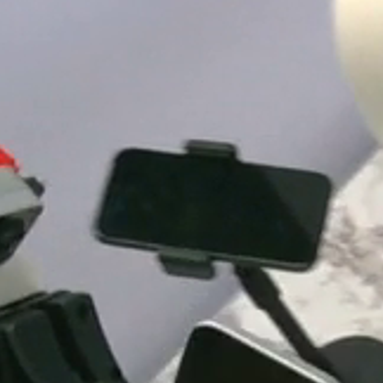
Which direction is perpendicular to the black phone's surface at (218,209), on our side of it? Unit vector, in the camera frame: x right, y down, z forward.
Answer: x=-0.16, y=-0.53, z=-0.83
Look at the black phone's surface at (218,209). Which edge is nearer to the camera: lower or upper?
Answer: Lower.
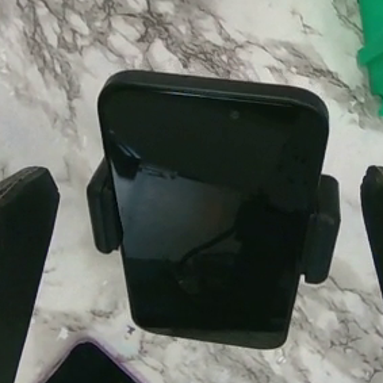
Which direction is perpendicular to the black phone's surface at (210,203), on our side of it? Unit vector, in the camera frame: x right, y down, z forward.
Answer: x=-0.17, y=0.70, z=-0.69
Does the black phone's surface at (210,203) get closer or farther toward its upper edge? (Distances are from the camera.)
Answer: Closer.
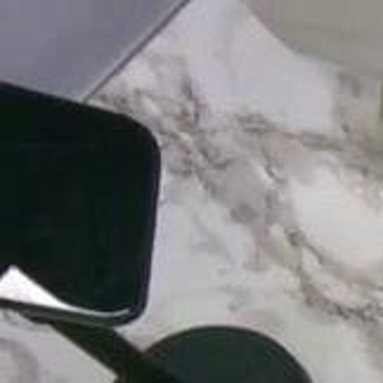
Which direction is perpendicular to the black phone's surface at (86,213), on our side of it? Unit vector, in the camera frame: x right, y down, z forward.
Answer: x=-0.02, y=-0.33, z=-0.94
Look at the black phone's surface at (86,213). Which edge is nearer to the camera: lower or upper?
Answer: Lower.
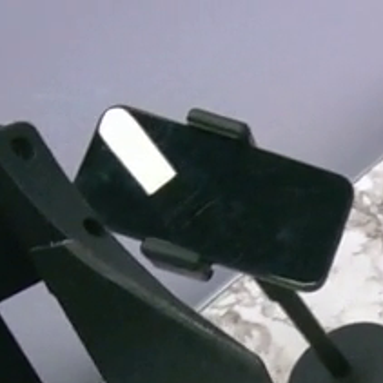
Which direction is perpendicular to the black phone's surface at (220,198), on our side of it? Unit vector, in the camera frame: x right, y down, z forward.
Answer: x=-0.22, y=-0.44, z=-0.87
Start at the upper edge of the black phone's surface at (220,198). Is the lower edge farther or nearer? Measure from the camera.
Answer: Nearer.
